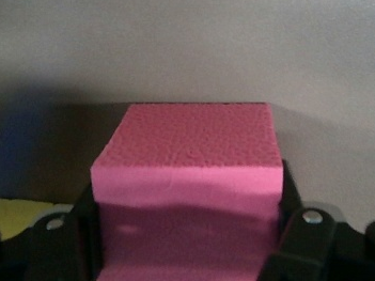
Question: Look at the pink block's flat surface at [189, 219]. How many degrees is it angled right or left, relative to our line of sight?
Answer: 7° left

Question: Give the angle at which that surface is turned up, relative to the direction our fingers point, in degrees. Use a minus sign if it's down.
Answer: -1

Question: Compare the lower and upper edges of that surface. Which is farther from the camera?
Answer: lower

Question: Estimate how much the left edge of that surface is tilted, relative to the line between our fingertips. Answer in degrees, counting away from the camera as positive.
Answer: 2

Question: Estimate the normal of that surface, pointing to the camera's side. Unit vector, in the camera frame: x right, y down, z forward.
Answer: (-0.11, 0.40, -0.91)

